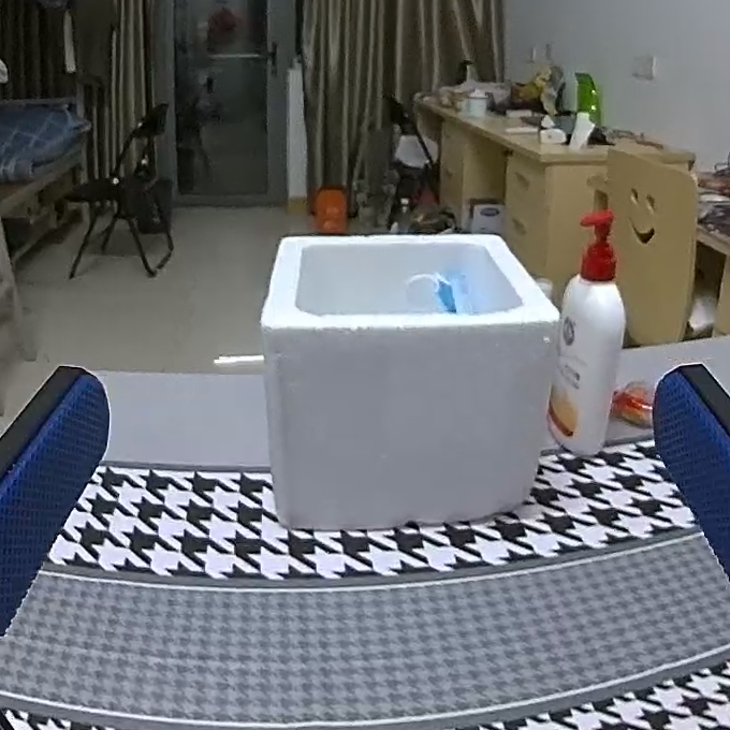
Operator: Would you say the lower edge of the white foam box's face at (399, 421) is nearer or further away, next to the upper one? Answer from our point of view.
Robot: Further away
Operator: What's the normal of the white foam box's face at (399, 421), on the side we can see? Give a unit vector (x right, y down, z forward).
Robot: (0.06, 0.50, -0.86)
